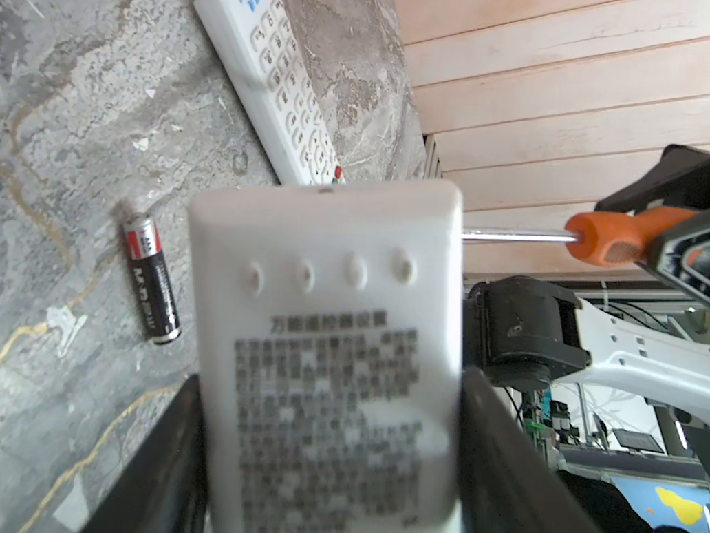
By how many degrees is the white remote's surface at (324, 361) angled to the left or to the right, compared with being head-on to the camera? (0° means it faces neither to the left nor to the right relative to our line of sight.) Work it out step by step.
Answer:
Normal (right, down, forward): x=0.10, y=0.30, z=-0.95
Result: 2 degrees right
